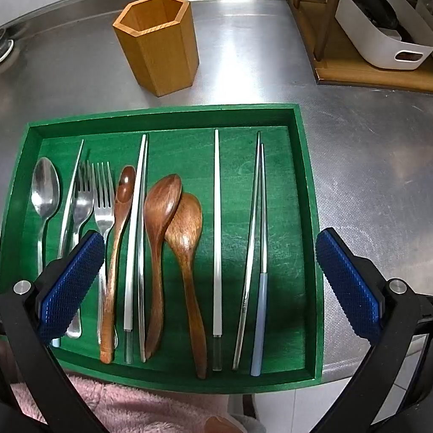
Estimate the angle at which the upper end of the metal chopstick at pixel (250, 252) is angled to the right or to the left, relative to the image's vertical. 6 deg to the right.
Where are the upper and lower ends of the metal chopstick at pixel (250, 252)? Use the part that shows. (258, 130) and (234, 370)
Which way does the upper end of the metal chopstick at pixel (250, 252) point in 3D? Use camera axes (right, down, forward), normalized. x=0.12, y=-0.97, z=0.23
